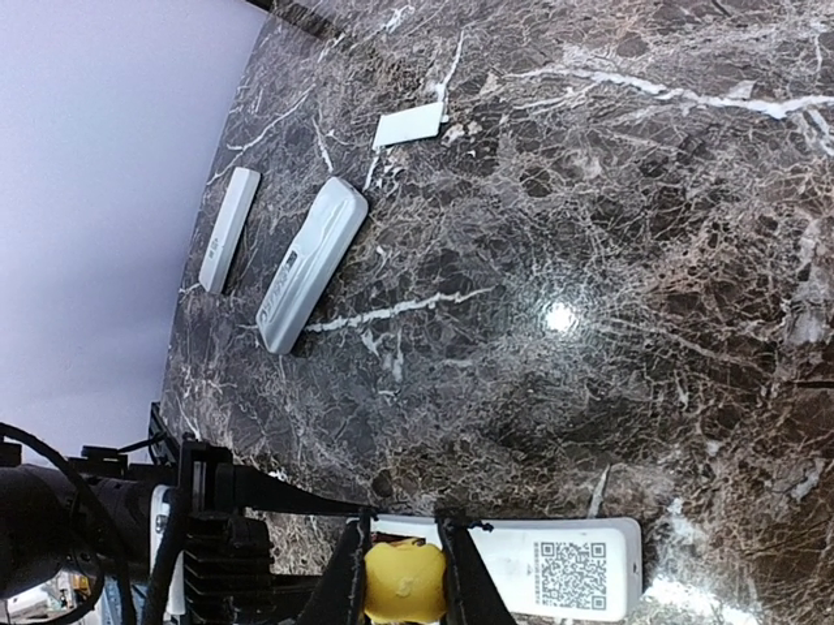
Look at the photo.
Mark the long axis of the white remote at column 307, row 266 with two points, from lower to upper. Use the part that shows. column 266, row 349 and column 350, row 184
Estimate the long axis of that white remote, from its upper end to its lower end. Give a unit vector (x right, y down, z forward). x=-0.51, y=0.81, z=0.30
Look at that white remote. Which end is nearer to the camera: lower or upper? Upper.
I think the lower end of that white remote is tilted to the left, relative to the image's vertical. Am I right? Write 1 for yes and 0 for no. 1
